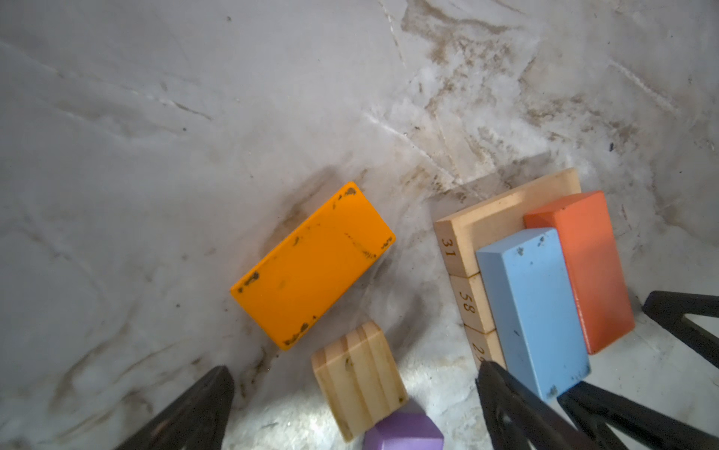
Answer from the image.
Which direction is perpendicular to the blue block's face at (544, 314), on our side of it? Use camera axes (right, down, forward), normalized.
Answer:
(0.24, -0.04, -0.97)
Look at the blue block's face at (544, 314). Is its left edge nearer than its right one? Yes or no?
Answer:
yes
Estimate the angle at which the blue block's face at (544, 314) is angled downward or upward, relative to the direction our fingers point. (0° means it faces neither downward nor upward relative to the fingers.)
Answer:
up by 27°
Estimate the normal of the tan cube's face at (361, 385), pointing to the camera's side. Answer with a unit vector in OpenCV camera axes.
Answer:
(0.25, -0.05, -0.97)
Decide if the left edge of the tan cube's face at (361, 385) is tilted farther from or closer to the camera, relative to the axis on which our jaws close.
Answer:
closer
